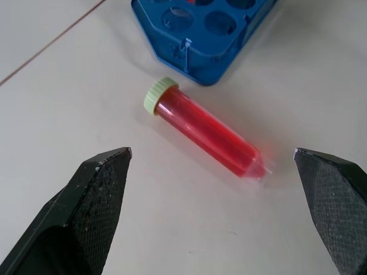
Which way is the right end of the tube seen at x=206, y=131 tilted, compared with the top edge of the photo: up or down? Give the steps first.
Ends: right x=263, y=176; left x=151, y=87
Result: Down

